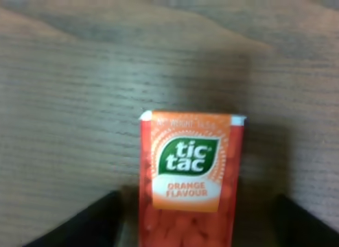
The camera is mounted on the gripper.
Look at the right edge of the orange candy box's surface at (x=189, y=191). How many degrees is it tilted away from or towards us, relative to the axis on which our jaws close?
away from us by 3°
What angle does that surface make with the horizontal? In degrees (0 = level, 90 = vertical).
3°
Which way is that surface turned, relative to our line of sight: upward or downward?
downward
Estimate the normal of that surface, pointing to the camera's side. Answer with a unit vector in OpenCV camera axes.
(-0.12, 0.14, -0.98)
